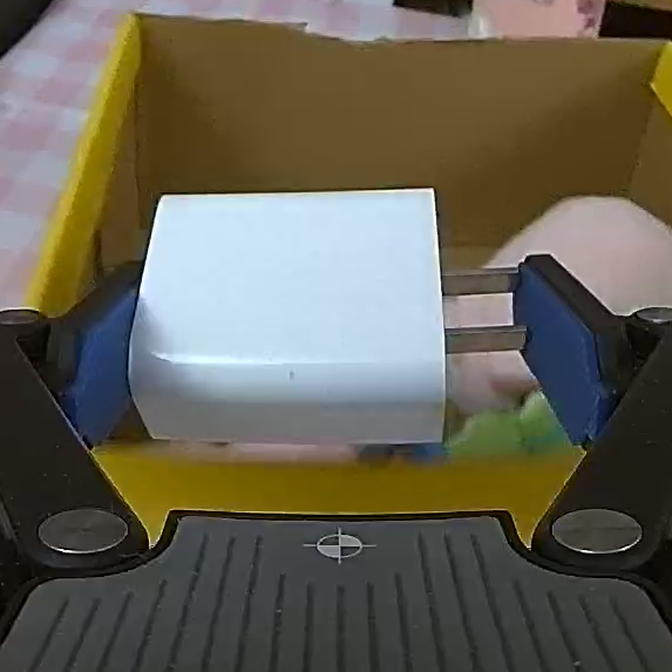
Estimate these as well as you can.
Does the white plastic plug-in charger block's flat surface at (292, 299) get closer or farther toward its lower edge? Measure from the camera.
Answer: closer
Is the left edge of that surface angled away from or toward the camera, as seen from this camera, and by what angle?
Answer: away by 7°
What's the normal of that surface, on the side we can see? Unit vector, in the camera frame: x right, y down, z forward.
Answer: x=-0.07, y=-0.49, z=-0.87
